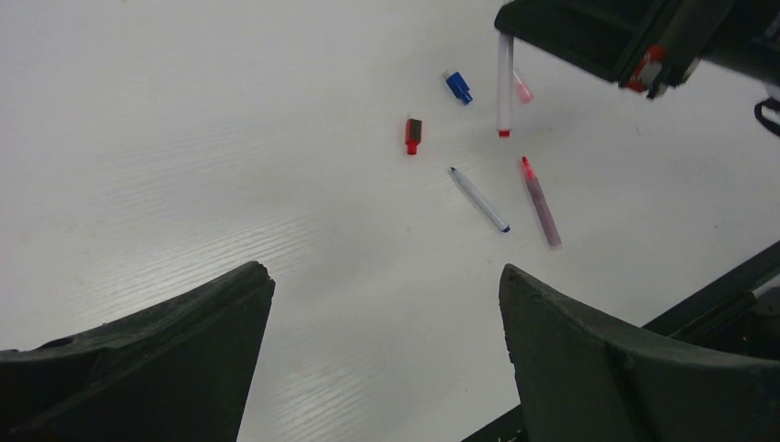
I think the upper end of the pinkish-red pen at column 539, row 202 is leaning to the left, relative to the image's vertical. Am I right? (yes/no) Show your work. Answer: Ends: upper column 522, row 157; lower column 557, row 248
Result: yes
